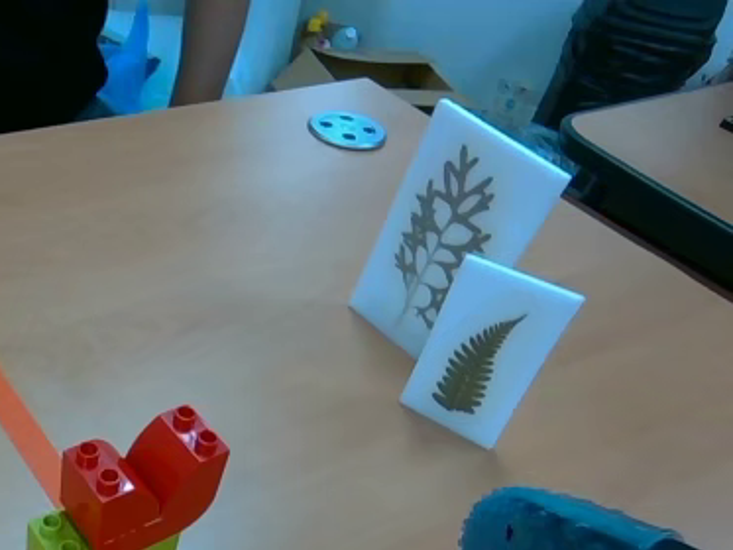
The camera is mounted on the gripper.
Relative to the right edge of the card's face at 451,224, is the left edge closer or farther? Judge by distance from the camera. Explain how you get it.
Normal (right, down, forward): (-0.62, 0.21, -0.75)
Result: farther
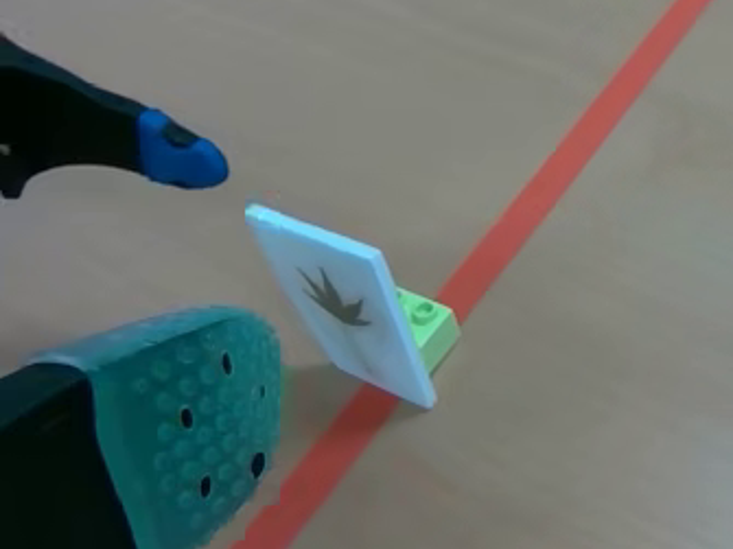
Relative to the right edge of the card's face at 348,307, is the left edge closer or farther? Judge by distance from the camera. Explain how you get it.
Normal (right, down, forward): (-0.60, 0.67, -0.45)
Result: farther
